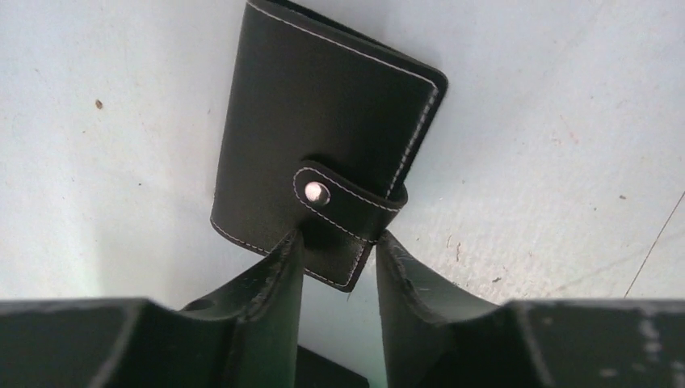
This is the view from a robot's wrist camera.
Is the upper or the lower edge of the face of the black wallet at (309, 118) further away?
lower
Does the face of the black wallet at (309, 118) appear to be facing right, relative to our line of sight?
no
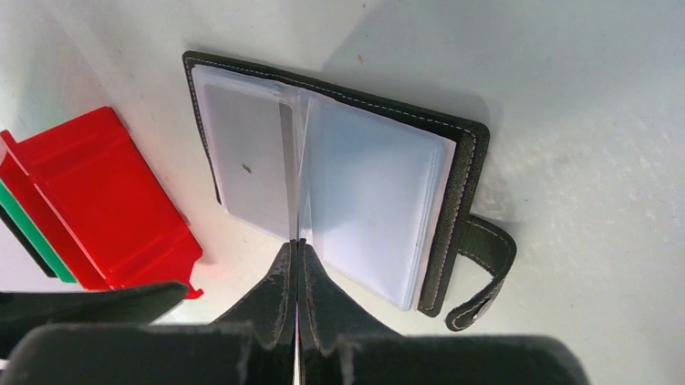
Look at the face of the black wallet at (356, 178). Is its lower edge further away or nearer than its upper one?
further away
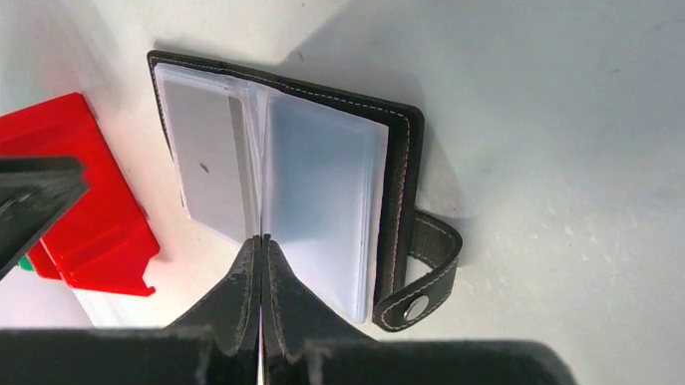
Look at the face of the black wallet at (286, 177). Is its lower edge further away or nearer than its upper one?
further away
